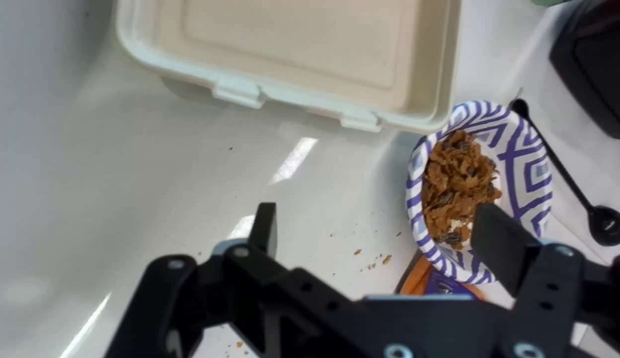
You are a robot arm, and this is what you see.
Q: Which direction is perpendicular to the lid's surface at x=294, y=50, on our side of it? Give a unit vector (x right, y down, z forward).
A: [0.35, 0.04, -0.94]
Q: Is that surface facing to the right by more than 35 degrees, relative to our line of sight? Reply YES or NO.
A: NO
